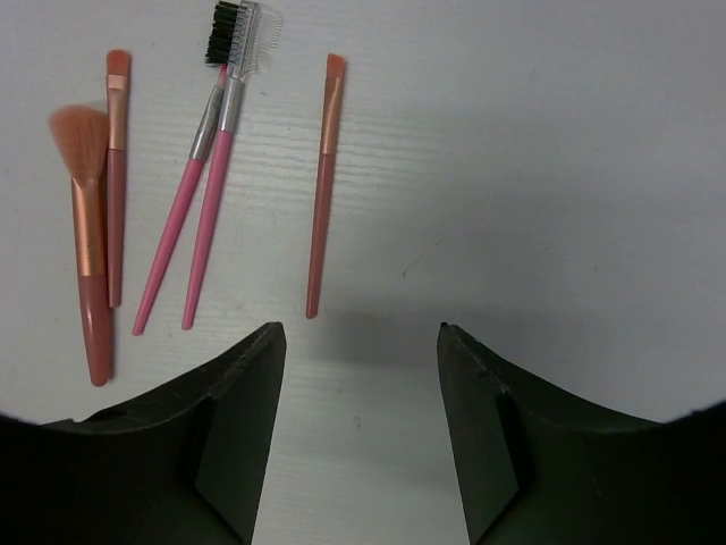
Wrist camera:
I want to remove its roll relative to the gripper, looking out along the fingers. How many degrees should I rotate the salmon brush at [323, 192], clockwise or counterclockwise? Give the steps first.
Ends: upper [337, 55]; lower [311, 318]
Axis, lower to upper (right, down, forward): [0.12, -0.98, -0.17]
Fingers: [0.00, -0.76, 0.65]
Result: turn it counterclockwise by 9 degrees

